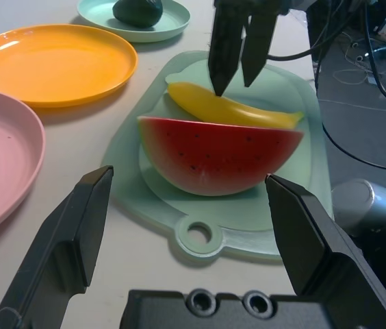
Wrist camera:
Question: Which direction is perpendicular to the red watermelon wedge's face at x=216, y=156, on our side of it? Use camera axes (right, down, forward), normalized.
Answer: x=0.18, y=0.43, z=-0.89

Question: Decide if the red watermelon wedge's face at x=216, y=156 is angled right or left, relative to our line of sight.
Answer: right

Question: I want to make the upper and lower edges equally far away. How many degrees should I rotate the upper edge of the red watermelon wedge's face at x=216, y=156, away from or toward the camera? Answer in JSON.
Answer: {"turn": "away", "degrees": 25}

